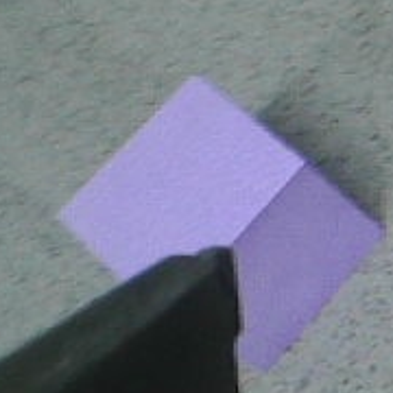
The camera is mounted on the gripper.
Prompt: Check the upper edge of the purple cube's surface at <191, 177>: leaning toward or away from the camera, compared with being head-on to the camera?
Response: Away

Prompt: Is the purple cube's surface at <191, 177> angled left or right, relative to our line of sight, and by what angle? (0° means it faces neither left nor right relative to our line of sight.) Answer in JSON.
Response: {"direction": "left", "degrees": 37}

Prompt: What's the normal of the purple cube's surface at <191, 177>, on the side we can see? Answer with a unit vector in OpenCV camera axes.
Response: (-0.55, -0.39, -0.74)

